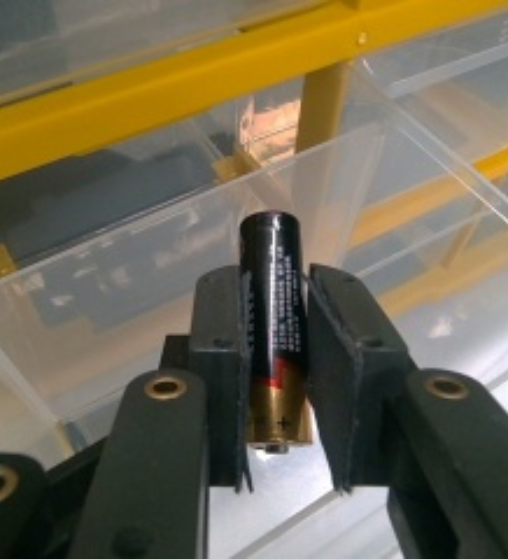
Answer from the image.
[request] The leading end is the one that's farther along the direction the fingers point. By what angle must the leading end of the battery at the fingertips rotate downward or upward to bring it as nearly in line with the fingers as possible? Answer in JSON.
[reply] {"turn": "down", "degrees": 51}
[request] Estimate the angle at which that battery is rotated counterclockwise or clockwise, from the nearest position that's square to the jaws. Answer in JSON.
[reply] {"direction": "none", "degrees": 0}
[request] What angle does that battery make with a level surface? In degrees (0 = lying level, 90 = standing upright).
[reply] 14°
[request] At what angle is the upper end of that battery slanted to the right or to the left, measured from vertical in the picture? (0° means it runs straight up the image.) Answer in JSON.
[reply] {"direction": "left", "degrees": 2}
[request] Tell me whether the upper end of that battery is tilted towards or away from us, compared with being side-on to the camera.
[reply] Away
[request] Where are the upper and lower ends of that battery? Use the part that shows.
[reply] 271,212 and 281,453
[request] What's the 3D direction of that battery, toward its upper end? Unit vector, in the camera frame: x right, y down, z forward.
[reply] x=-0.03, y=-0.93, z=0.37
